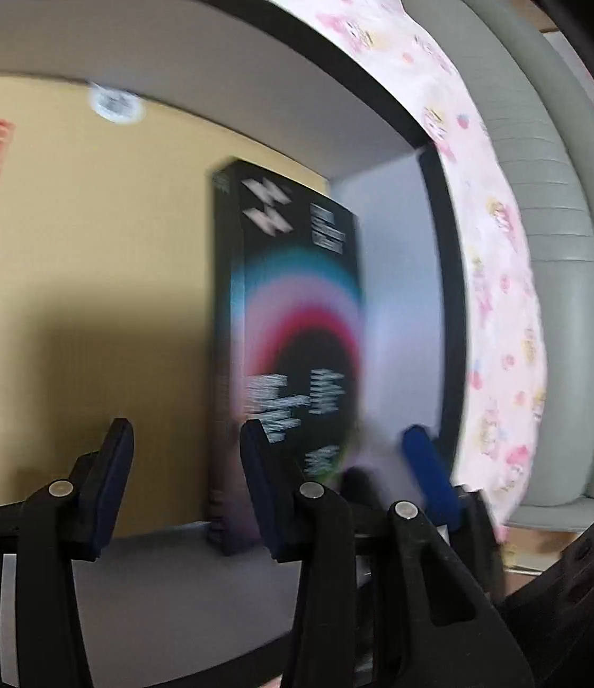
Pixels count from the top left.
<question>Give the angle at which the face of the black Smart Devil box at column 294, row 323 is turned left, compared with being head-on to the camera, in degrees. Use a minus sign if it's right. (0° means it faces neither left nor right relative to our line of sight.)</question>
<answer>-46</answer>
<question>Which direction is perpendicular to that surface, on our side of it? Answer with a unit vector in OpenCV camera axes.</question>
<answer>[0.72, -0.01, -0.69]</answer>
